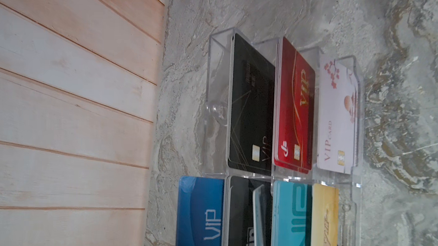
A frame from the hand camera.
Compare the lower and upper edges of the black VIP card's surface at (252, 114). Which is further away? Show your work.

Normal (right, down, forward): [0.64, -0.21, -0.74]
Result: the upper edge

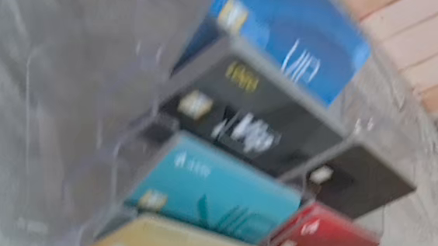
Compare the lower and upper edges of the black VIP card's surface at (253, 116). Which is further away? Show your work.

Normal (right, down, forward): [0.19, 0.82, -0.55]
Result: the lower edge

